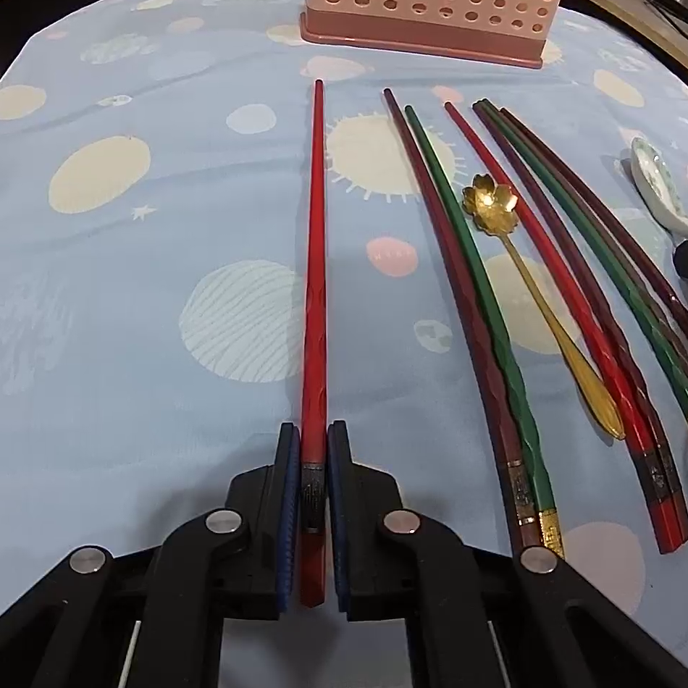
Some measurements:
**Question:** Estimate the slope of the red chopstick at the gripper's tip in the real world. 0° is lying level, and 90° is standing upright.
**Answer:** 2 deg

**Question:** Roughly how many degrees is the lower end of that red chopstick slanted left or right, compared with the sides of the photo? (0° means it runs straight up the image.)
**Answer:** 1 deg left

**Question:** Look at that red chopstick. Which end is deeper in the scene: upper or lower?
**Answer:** Upper

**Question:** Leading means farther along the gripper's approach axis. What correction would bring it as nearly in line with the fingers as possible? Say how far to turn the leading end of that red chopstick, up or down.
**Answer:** Turn it 42 deg down

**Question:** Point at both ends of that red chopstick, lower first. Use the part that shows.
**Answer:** (310, 606) and (319, 80)

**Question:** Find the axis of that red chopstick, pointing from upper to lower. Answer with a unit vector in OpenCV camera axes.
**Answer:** x=0.02, y=0.87, z=-0.50

